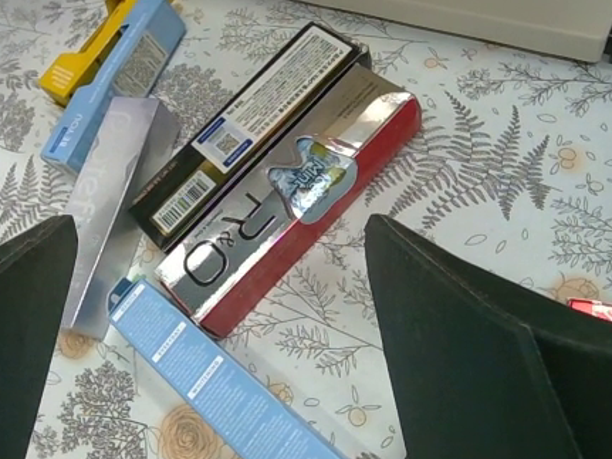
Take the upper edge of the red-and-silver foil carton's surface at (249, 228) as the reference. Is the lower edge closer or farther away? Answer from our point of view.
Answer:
Closer.
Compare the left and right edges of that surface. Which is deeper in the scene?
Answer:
Left.
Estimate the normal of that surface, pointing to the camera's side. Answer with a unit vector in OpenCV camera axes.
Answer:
x=-0.19, y=-0.35, z=-0.92
